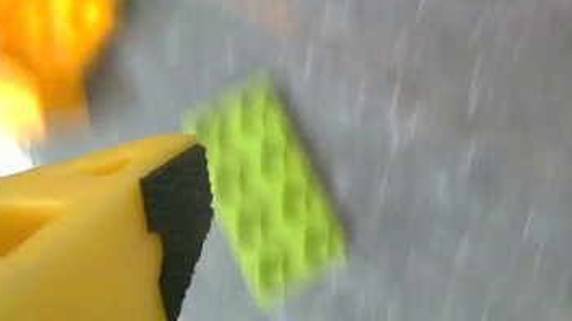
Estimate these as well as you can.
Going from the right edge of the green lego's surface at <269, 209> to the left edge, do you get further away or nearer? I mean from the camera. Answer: further away
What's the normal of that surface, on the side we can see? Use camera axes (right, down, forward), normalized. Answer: [-0.13, 0.05, -0.99]
